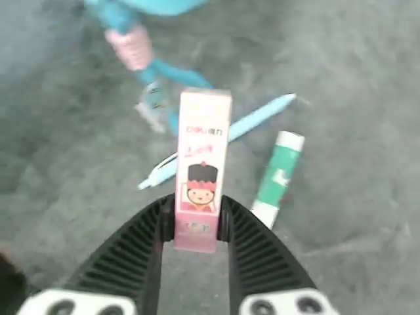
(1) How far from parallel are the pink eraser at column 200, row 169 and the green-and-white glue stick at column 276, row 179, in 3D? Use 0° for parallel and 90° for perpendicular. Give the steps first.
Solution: Ends: upper column 207, row 89; lower column 193, row 251
Axis, lower to upper (right, down, forward): [0.09, -0.91, -0.39]
Other ends: upper column 292, row 133; lower column 260, row 225
Other axis, lower to upper: [0.33, -0.94, 0.02]
Result: 28°.
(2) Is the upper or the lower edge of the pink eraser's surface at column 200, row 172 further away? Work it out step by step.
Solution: Normal (right, down, forward): [-0.04, 0.39, -0.92]
Result: Lower.
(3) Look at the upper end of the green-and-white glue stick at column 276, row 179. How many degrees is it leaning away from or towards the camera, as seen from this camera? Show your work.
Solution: Ends: upper column 292, row 133; lower column 260, row 225
Axis, lower to upper (right, down, forward): [0.33, -0.94, 0.02]
Result: Away by 1°.
